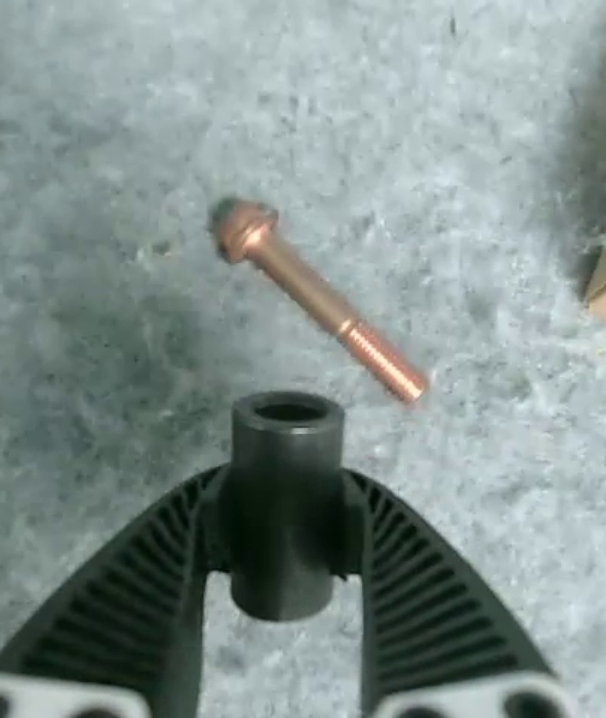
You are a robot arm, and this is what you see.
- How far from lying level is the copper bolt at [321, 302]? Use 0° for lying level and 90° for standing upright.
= 6 degrees
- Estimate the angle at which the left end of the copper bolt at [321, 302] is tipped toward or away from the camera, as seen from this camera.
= 4 degrees away from the camera
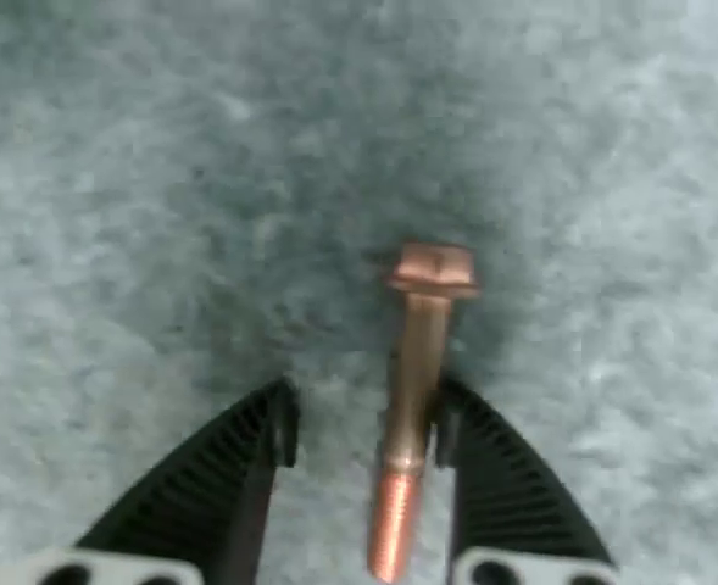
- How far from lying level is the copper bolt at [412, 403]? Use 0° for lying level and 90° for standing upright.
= 1 degree
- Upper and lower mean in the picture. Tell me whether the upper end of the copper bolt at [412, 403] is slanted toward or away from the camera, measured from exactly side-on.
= toward the camera
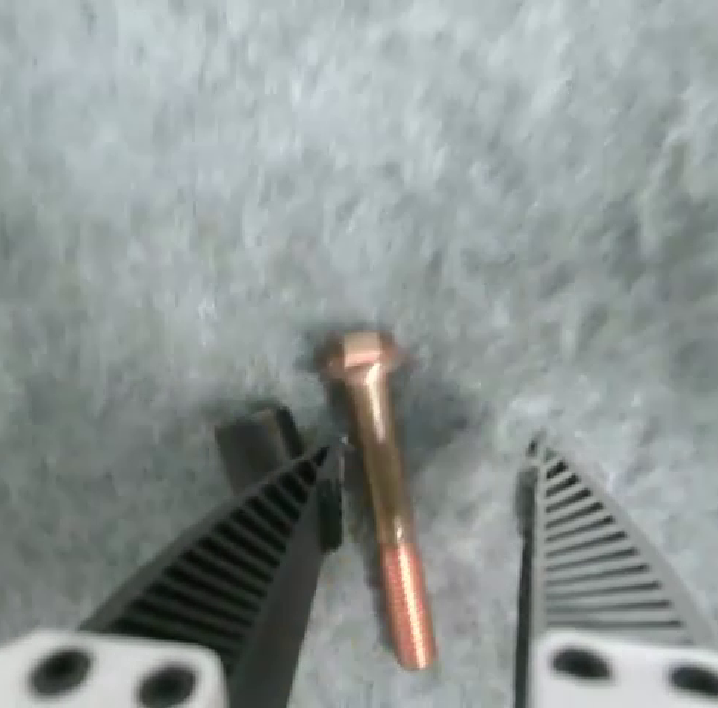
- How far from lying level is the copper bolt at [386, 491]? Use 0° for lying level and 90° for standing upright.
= 7 degrees
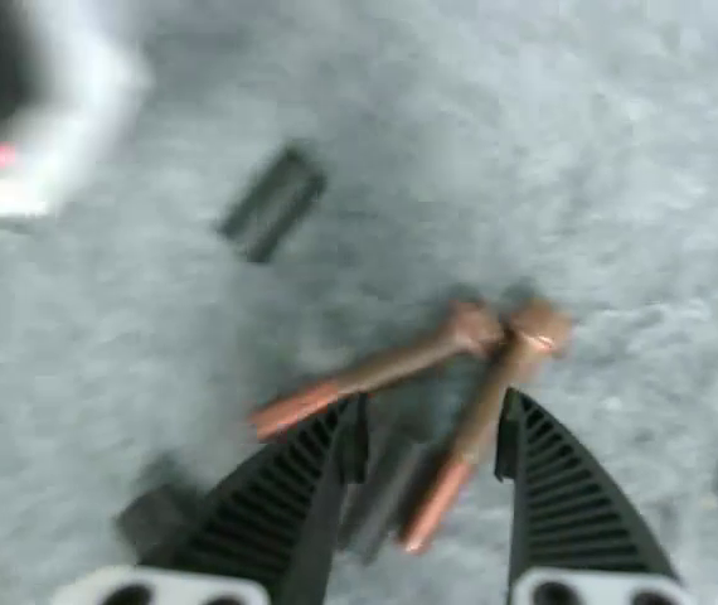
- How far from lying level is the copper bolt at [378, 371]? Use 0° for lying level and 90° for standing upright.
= 5 degrees
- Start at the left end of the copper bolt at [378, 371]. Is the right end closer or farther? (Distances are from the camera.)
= closer
